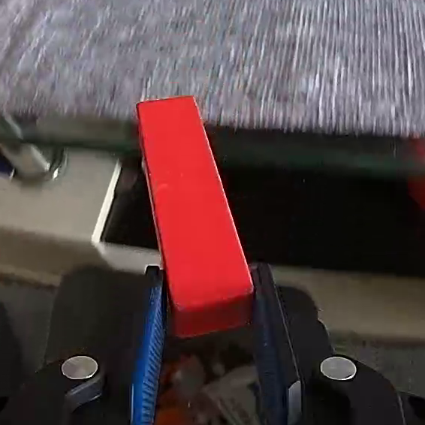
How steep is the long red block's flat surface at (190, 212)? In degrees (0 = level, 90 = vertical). 15°
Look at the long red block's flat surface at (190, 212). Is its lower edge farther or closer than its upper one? closer
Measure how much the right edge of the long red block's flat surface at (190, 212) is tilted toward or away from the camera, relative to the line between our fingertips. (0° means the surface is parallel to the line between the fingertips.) 0°
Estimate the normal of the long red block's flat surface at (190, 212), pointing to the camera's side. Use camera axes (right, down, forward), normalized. (0.02, -0.61, -0.79)
